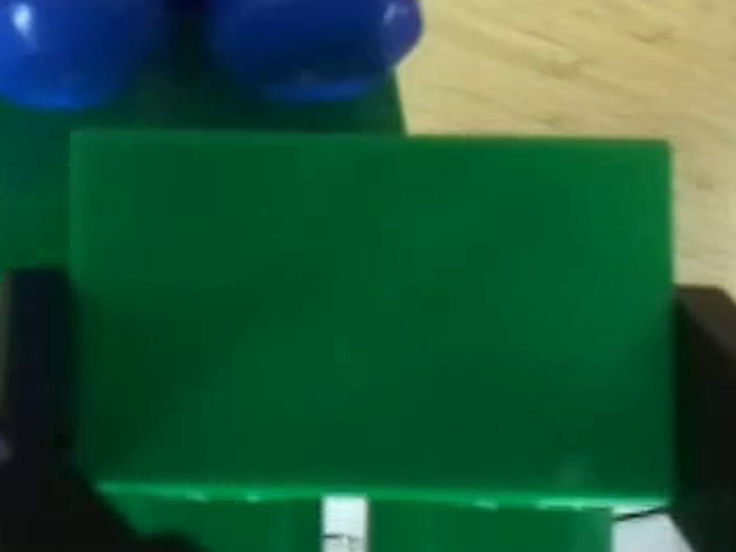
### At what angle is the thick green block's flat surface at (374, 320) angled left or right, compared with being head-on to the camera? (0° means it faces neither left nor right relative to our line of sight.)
10° right

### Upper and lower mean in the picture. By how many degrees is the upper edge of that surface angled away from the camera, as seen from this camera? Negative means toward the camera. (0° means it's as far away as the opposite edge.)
4

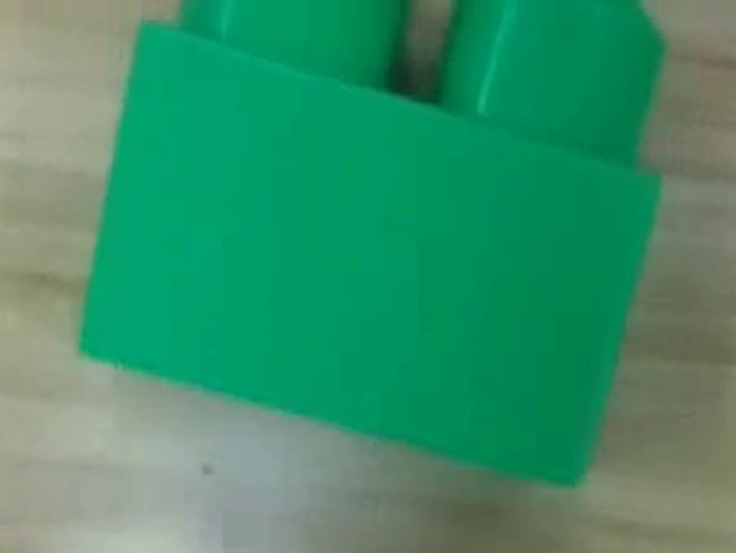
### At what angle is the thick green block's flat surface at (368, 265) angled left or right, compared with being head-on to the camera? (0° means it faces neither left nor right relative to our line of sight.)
1° left

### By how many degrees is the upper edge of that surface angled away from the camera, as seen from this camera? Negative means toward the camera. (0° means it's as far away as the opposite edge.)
1

